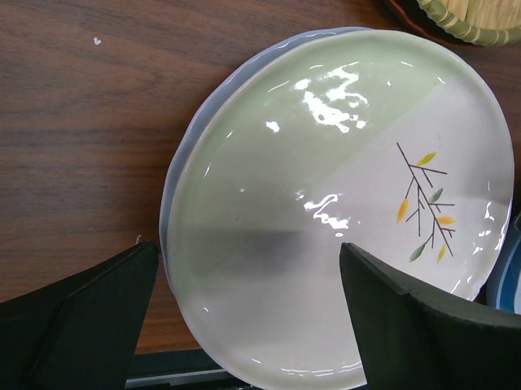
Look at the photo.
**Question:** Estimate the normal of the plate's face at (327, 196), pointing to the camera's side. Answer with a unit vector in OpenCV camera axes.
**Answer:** (0.26, 0.26, -0.93)

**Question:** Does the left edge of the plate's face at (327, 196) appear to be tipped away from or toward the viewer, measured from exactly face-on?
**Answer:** Toward

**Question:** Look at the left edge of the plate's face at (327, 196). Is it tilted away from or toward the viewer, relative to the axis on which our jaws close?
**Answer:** Toward

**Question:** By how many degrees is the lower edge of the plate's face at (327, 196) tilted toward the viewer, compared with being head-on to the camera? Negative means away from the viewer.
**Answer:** -17

